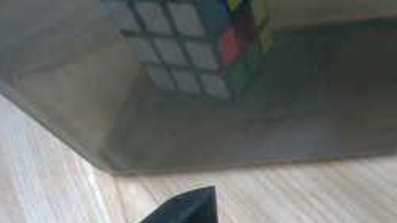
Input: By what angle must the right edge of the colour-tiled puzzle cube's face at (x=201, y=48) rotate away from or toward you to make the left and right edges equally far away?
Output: turn it 13 degrees away from me
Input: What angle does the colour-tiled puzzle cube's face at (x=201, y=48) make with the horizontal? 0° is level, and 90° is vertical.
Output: 84 degrees
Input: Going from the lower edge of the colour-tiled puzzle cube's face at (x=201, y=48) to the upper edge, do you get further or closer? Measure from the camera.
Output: closer
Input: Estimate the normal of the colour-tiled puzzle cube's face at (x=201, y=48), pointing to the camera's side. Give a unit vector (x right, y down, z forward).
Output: x=-0.17, y=0.74, z=-0.65
